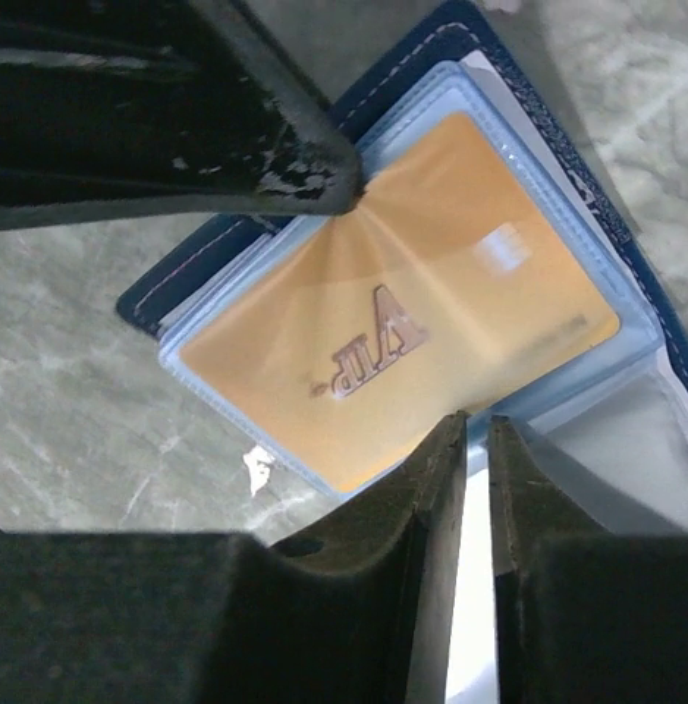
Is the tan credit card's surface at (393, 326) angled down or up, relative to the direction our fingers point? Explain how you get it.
Normal (right, down, forward): (-0.35, 0.41, -0.85)
Fingers: (0.16, -0.77, 0.62)
Result: Up
